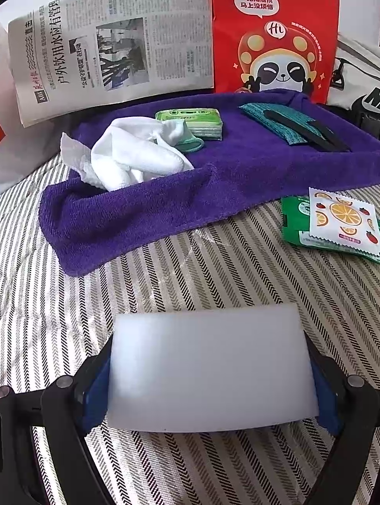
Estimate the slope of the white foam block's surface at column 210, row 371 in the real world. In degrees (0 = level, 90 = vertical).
3°

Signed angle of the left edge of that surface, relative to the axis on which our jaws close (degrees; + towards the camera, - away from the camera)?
-1

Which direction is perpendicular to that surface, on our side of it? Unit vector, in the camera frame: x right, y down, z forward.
x=-0.07, y=-0.59, z=-0.80

